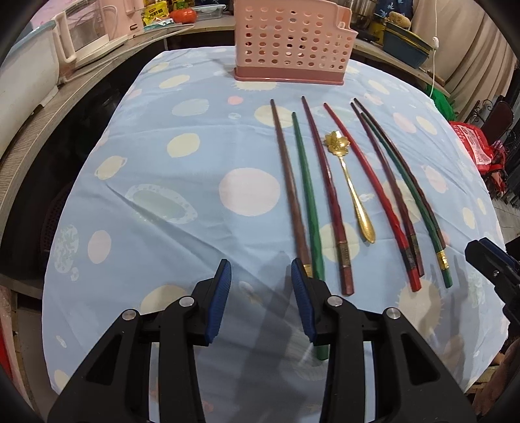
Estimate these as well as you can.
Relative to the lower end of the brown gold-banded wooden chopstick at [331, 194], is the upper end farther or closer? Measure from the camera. Farther.
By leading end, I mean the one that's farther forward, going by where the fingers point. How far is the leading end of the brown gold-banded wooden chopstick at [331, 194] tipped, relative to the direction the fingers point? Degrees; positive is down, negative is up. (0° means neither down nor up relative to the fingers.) -47
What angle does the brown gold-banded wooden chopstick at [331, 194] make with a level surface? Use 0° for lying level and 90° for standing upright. 0°.
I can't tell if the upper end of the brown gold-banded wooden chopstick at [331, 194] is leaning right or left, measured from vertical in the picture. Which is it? Left.
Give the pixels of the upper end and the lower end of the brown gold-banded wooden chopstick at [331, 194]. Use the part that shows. [302, 96] and [348, 295]
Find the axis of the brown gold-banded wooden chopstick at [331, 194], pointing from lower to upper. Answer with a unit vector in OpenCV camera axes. [-0.02, -0.88, 0.47]
